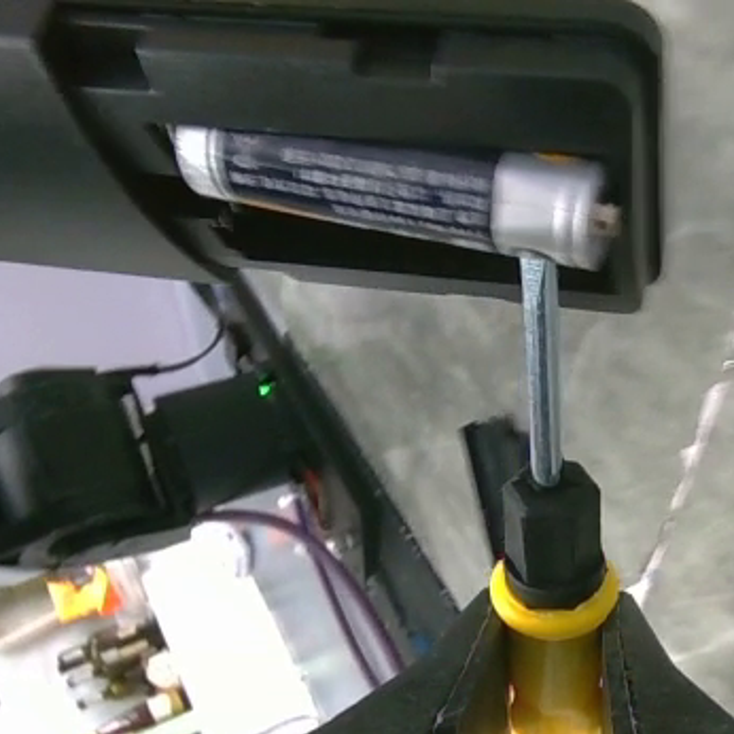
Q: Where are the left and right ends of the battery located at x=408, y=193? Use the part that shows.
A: x=172, y=158 and x=618, y=226
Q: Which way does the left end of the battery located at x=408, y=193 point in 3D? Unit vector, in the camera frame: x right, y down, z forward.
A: x=-0.90, y=-0.15, z=0.40
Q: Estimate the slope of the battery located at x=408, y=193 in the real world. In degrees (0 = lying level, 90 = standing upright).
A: 43 deg
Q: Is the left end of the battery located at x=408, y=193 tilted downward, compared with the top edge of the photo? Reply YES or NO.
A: NO
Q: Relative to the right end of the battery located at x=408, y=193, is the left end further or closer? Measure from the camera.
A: Further
